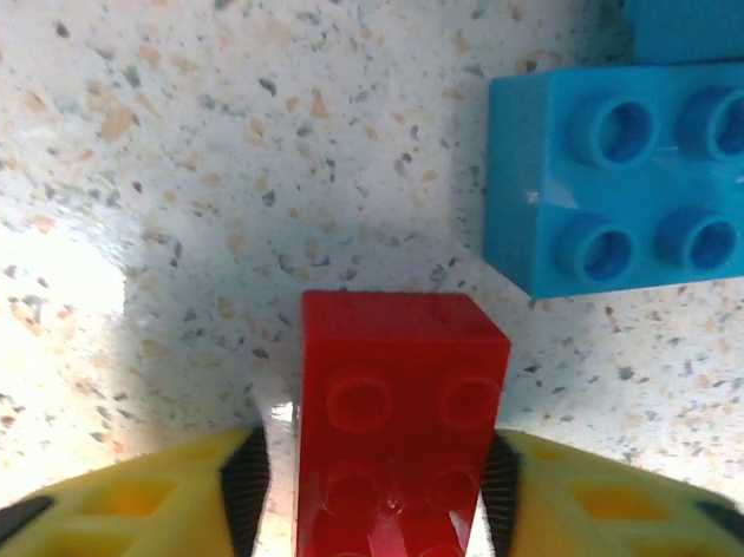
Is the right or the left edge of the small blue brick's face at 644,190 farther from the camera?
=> the right edge
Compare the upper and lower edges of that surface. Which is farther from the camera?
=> the lower edge
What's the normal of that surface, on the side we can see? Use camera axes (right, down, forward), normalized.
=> x=0.10, y=0.34, z=-0.93
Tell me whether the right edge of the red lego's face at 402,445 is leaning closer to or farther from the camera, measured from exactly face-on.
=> farther from the camera
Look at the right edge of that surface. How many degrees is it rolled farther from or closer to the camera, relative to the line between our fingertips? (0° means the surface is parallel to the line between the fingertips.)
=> 8° farther from the camera
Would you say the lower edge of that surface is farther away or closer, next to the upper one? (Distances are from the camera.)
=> farther away
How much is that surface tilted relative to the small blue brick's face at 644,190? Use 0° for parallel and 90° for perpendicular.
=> 2°
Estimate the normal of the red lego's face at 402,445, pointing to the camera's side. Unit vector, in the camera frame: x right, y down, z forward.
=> x=0.13, y=0.34, z=-0.93
